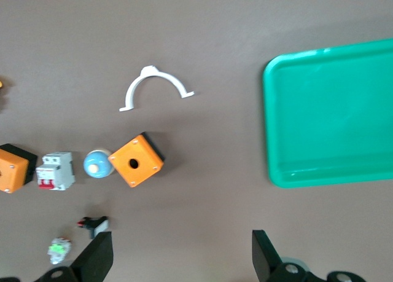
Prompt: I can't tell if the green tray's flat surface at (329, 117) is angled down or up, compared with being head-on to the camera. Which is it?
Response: Down.

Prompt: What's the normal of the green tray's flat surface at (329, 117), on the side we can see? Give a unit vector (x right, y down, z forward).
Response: x=-0.08, y=0.25, z=-0.96

